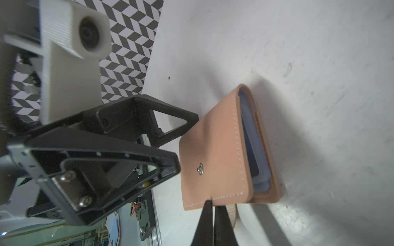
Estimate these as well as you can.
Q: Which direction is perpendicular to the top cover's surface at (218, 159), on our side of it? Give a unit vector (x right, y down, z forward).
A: [-0.88, -0.13, -0.46]
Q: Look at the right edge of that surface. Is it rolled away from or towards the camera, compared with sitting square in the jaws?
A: towards
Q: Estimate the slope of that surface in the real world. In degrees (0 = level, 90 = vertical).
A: 7 degrees
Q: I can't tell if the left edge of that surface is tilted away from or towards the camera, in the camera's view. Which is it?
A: away
